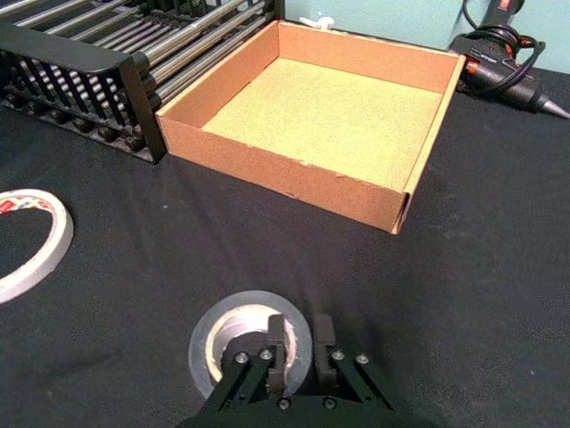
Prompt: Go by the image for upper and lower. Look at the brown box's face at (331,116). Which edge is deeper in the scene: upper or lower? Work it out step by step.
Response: Normal (right, down, forward): [-0.03, -0.65, -0.76]
Result: Upper.

